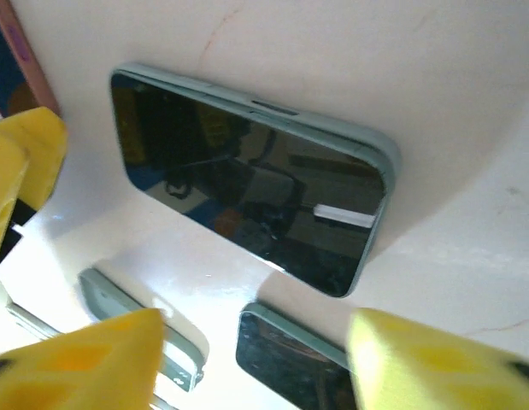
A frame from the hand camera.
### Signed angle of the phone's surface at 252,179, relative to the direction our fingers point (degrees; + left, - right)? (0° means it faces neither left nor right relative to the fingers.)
34

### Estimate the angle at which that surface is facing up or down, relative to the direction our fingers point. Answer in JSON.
{"direction": "down", "degrees": 6}

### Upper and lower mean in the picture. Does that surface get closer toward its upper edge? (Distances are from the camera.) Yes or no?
yes

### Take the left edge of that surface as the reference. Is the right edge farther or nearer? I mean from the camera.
nearer

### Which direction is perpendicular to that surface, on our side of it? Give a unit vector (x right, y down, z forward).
(-0.54, 0.45, -0.71)

